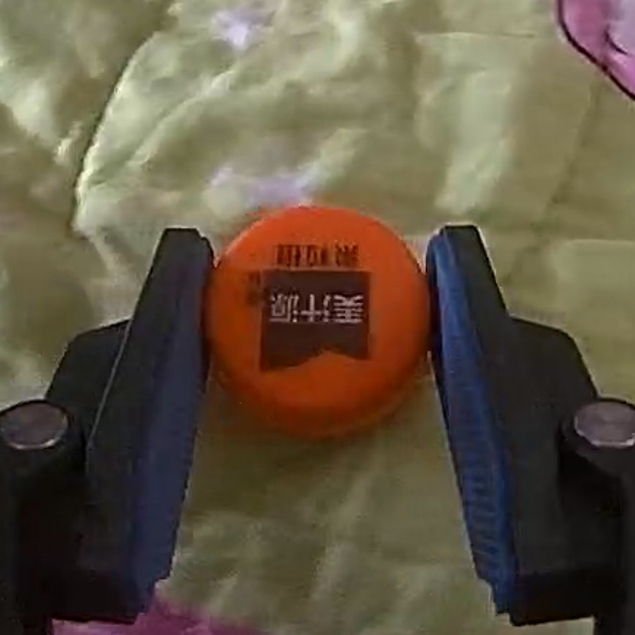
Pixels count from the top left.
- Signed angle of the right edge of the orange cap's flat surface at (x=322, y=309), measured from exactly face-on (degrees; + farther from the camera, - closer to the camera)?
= -1
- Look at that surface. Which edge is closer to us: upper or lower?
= The lower edge
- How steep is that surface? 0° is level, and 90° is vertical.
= 3 degrees
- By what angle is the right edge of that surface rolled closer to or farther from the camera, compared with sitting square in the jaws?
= 2 degrees closer to the camera
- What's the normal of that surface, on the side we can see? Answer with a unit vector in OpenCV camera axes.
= (-0.03, -0.30, -0.95)
